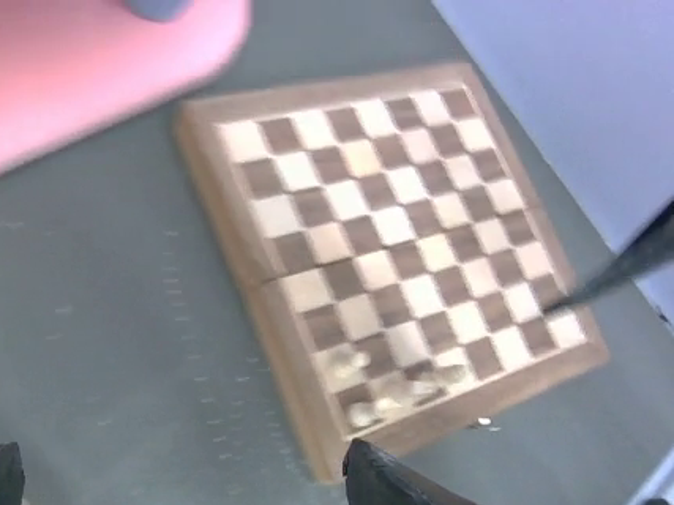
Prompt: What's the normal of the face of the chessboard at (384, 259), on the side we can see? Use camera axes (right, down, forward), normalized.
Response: (0.51, -0.40, -0.76)

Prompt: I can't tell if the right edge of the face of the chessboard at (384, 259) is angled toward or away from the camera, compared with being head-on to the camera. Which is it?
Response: away

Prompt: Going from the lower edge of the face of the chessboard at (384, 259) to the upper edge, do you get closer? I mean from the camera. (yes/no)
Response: no

